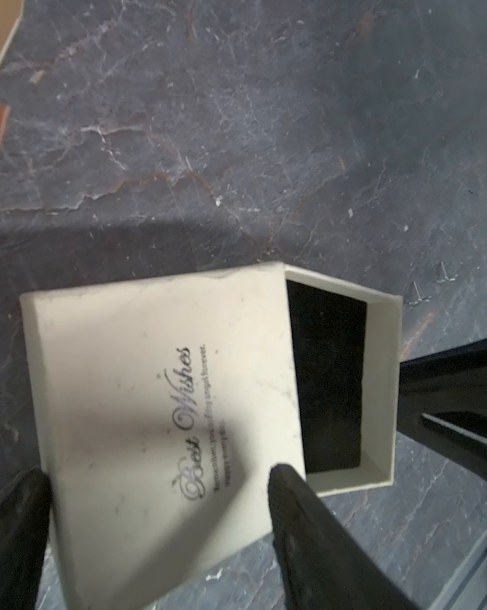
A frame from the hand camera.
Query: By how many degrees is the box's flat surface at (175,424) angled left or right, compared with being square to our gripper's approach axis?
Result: 30 degrees right
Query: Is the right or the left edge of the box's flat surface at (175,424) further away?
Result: right
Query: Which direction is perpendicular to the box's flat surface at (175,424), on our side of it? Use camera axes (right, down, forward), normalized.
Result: (0.65, -0.01, -0.76)
